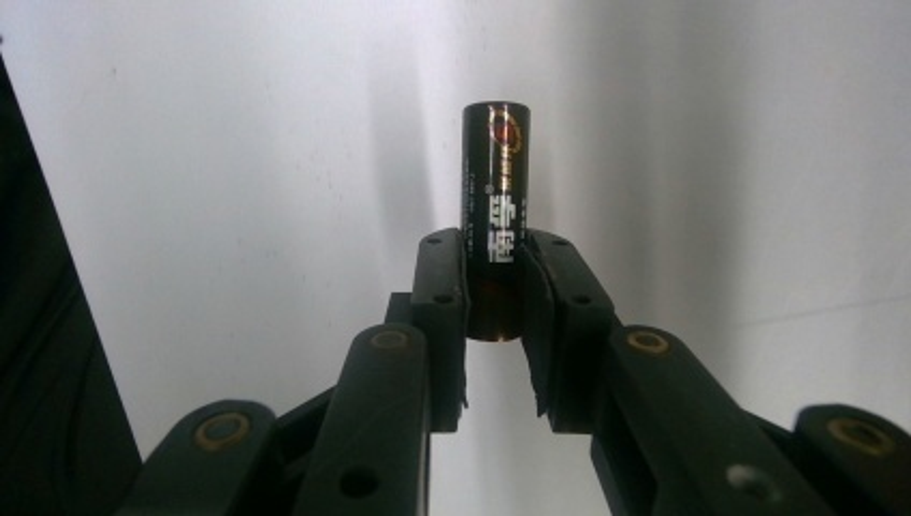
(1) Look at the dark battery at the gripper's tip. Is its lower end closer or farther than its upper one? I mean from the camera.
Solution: Farther.
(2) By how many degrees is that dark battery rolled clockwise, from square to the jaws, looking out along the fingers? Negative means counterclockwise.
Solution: 0
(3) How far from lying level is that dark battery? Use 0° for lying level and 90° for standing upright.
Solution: 3°.
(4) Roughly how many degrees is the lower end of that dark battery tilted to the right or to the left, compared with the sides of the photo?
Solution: To the left by 2°.
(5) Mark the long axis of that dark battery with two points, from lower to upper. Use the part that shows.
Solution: <492, 340> and <500, 102>
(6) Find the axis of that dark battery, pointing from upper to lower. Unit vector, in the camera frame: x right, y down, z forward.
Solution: (-0.01, 0.96, 0.27)
